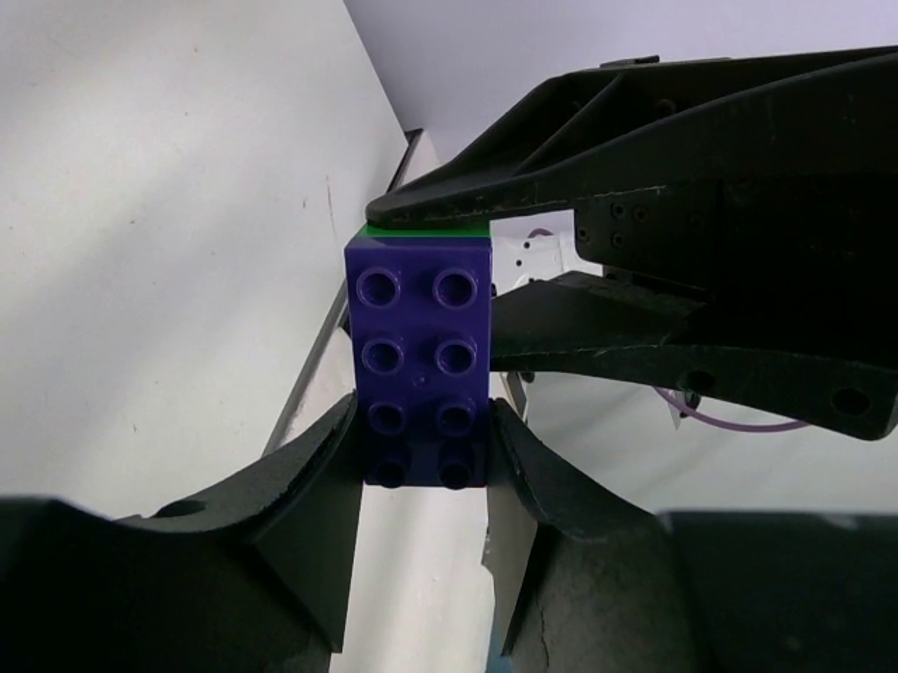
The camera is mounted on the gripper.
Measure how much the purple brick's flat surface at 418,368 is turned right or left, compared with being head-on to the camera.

left by 4 deg

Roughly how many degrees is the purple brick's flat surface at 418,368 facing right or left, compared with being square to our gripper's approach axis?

left by 1 deg

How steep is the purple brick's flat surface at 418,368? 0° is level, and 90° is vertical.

72 deg

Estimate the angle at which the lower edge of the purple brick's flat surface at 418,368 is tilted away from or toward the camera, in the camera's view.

away by 25 deg

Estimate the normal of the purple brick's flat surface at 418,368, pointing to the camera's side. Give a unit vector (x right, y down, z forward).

(-0.02, 0.36, -0.93)

